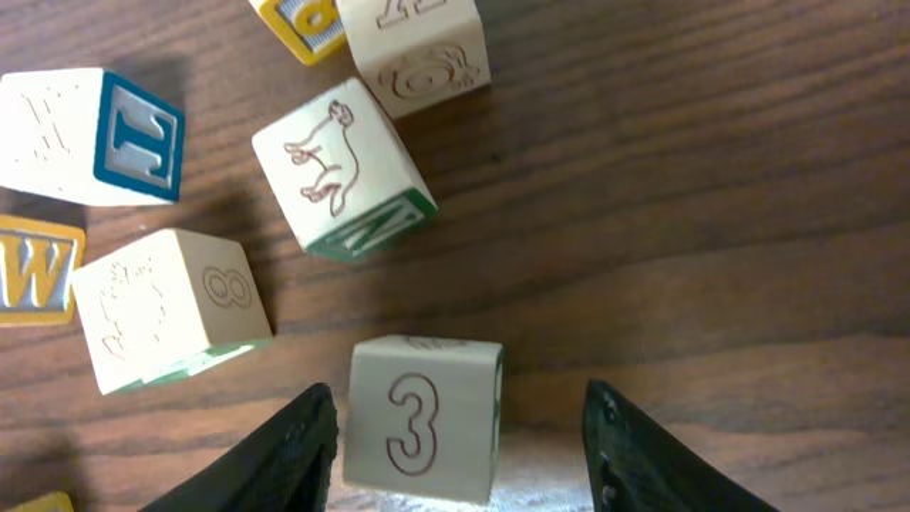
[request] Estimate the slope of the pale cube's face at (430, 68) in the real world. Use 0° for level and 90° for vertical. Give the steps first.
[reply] Normal (right, down, forward): x=0.32, y=0.93, z=-0.18
Up: x=-0.15, y=-0.11, z=-0.98
Result: 89°
